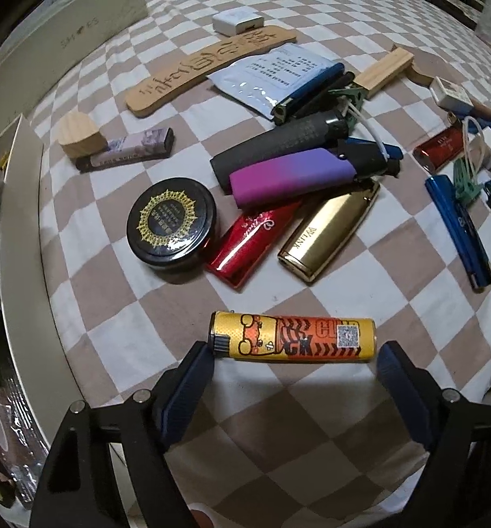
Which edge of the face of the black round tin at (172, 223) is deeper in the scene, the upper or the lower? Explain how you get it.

Normal (right, down, forward): x=-0.05, y=-0.22, z=-0.97
Result: upper

